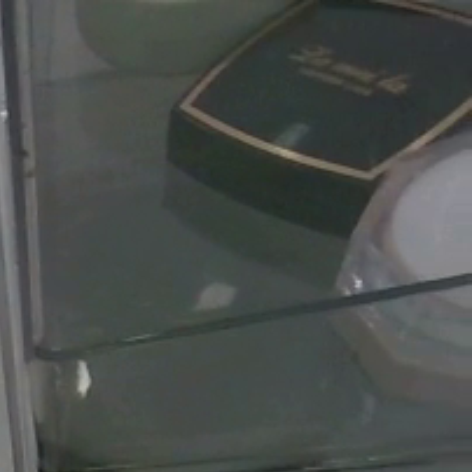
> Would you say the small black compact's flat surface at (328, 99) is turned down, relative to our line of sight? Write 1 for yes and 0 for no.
0
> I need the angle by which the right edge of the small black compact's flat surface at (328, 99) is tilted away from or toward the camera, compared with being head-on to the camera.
away from the camera by 4°
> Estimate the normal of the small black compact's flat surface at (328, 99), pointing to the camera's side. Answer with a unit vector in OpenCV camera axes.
(0.02, -0.67, -0.74)
